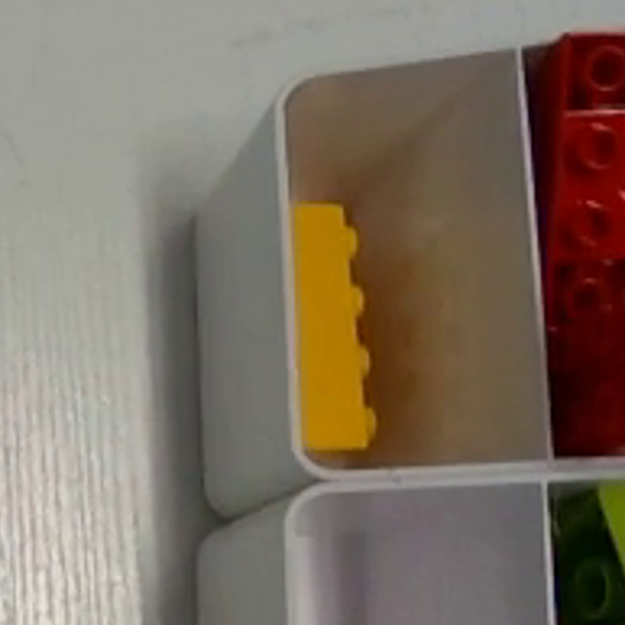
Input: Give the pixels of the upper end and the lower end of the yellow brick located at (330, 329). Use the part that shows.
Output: (320, 202) and (339, 453)
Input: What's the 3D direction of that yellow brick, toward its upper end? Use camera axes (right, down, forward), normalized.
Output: [-0.08, -0.96, 0.28]
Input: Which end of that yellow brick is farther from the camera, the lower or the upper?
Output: Upper
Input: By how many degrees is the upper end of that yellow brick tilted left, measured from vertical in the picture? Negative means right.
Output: 4
